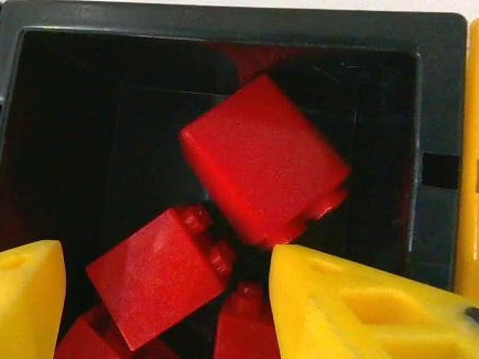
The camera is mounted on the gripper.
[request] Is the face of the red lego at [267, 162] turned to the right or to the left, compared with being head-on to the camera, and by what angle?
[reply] Left by 3°.
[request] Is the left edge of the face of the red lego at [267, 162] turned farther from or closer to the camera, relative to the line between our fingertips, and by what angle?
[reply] Farther by 15°.
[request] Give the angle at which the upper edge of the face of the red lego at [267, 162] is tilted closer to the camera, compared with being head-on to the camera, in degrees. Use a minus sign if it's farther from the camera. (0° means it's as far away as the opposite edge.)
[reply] -5
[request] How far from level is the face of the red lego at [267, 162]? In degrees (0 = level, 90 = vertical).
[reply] 2°.
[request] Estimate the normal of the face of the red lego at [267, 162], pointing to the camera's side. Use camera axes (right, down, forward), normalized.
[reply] [-0.11, -0.04, -0.99]
